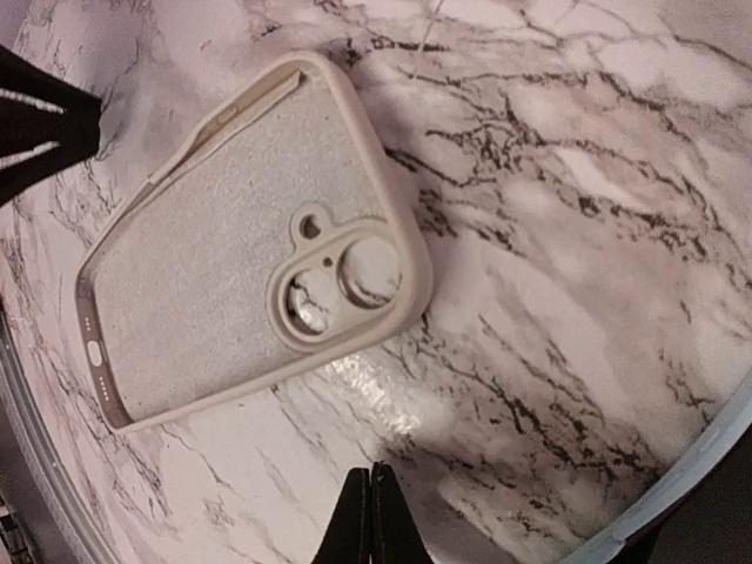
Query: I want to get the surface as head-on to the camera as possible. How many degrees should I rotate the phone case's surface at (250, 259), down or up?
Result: 0°
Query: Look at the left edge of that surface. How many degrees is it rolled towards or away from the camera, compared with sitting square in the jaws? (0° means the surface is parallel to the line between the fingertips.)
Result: 27° away from the camera
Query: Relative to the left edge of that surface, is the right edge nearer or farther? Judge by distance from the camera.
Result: nearer
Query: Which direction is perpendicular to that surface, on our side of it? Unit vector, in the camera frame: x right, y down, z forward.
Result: (-0.43, 0.04, -0.90)
